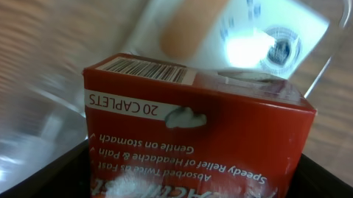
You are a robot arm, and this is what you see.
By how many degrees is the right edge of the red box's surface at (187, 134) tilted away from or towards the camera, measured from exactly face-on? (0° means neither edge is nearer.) 1 deg towards
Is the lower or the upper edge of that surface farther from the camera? lower
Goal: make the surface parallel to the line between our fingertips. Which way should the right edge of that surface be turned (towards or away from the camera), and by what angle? turn it 2 deg away from the camera
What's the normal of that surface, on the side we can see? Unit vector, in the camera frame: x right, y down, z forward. [-0.06, 0.38, -0.92]
